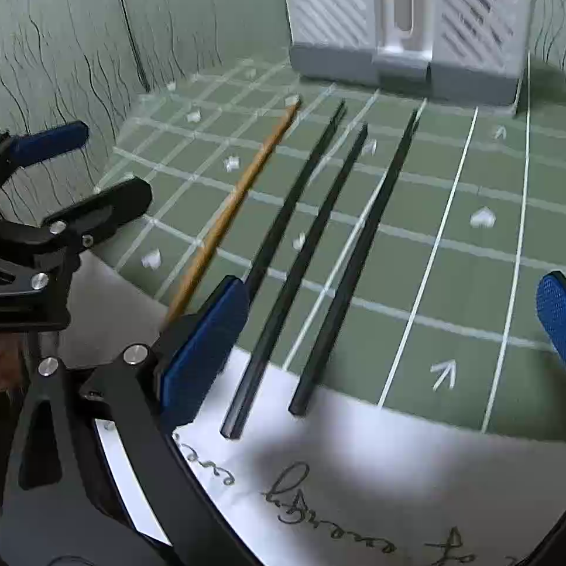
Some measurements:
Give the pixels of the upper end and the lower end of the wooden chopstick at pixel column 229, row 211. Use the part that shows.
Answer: column 300, row 98 and column 168, row 329
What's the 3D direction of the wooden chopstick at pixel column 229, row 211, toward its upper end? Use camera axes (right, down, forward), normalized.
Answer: [0.34, -0.85, 0.41]
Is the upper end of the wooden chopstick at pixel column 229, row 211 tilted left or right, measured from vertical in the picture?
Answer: right
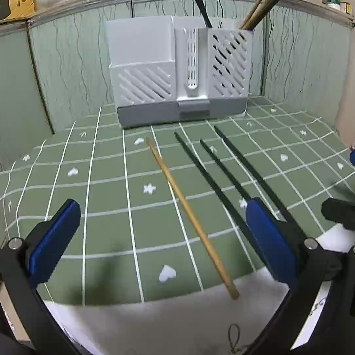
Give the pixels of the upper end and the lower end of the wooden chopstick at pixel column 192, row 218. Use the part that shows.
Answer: column 147, row 137 and column 238, row 297
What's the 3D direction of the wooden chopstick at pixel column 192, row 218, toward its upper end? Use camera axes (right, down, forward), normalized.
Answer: [-0.39, -0.66, 0.64]
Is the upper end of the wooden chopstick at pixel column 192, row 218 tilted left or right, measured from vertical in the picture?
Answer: left
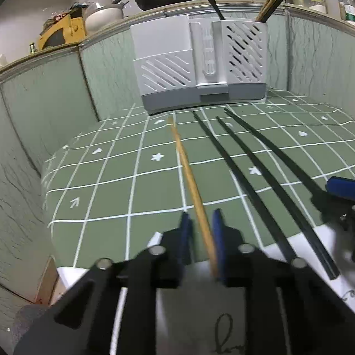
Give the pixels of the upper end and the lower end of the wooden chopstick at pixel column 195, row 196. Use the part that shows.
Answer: column 171, row 116 and column 220, row 276
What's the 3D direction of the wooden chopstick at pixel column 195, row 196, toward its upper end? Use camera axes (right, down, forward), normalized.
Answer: [-0.15, -0.67, 0.73]
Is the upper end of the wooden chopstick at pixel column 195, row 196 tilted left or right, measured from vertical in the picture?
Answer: left
